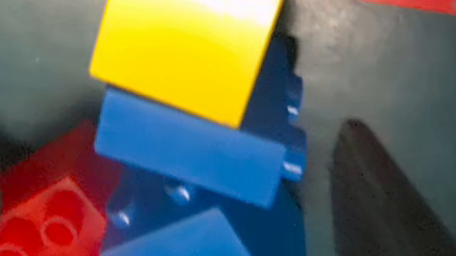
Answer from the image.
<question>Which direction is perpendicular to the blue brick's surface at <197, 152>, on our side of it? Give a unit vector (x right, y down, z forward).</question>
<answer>(-0.06, 0.61, -0.79)</answer>
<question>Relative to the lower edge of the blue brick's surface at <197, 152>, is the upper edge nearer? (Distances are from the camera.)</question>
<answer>yes</answer>
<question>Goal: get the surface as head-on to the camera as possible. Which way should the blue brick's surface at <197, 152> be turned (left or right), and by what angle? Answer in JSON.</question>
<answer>{"turn": "right", "degrees": 7}</answer>
